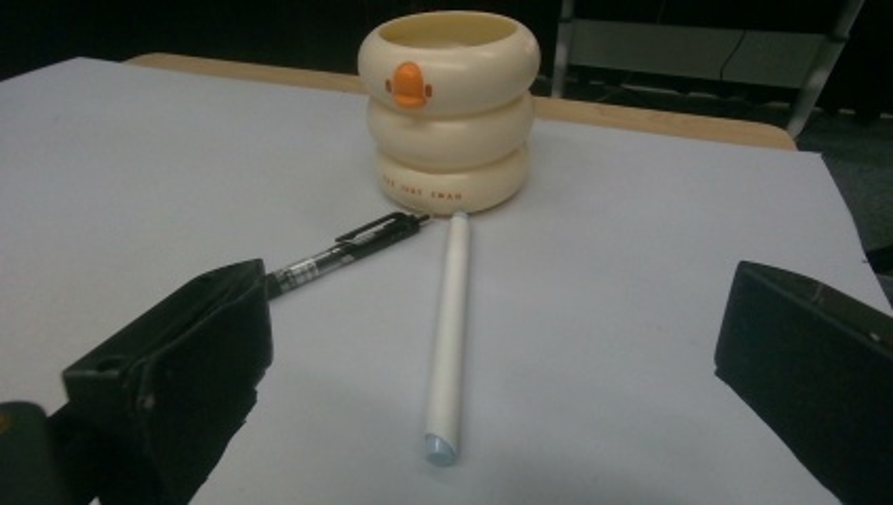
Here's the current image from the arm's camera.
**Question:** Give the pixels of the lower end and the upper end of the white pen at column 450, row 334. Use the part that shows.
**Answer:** column 438, row 466 and column 460, row 213

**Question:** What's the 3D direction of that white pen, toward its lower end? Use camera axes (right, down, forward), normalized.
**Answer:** [-0.07, 0.65, -0.76]

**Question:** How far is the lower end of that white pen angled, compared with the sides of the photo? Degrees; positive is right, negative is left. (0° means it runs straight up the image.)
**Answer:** -5

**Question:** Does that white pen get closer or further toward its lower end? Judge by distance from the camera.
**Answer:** closer

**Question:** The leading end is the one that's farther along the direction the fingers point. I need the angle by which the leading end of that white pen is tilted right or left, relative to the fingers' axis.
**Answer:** 5 deg right

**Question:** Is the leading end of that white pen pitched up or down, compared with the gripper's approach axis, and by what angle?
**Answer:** 22 deg up

